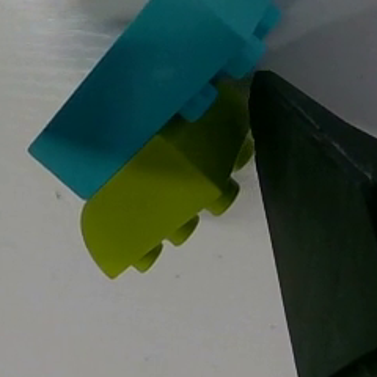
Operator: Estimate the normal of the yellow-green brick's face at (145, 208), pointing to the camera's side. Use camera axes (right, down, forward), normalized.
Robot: (-0.23, 0.64, -0.73)
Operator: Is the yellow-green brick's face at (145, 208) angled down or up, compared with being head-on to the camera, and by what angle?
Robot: 44° down.
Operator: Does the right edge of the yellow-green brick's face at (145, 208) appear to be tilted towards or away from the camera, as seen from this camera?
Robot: Towards the camera.
